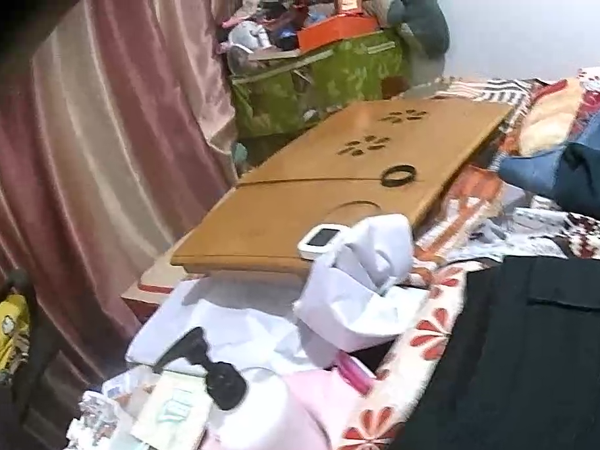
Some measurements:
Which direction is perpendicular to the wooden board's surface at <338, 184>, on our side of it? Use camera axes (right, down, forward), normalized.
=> (-0.33, -0.82, -0.48)
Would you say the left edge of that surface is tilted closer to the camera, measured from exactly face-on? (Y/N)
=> N
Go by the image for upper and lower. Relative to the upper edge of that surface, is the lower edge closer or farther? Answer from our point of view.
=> Closer
